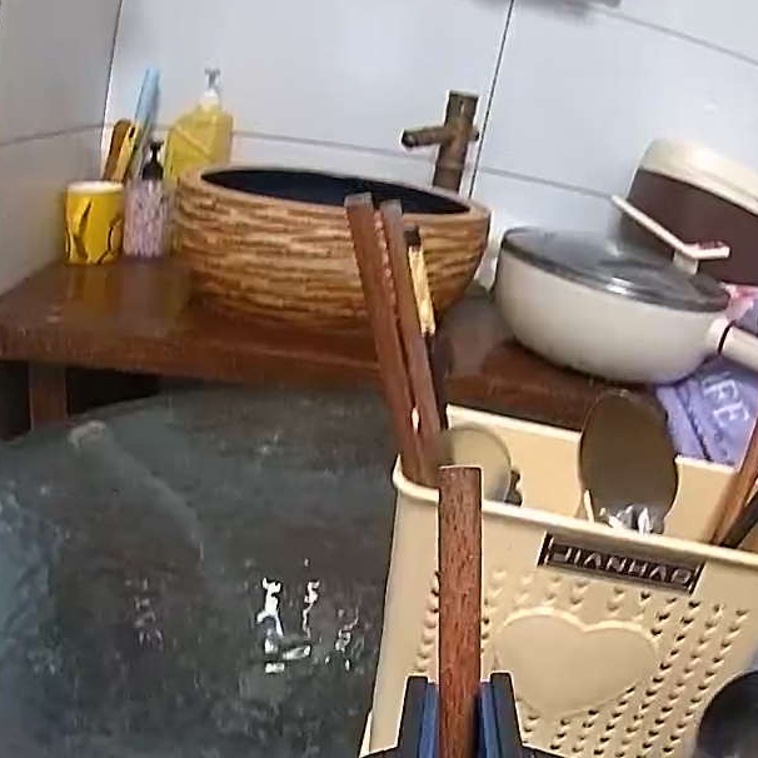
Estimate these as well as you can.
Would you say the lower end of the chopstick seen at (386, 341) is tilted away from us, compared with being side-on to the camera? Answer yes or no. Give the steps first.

Ends: lower (418, 487); upper (356, 194)
Axis, upper to lower (right, down, forward): x=0.21, y=0.92, z=0.34
Result: yes

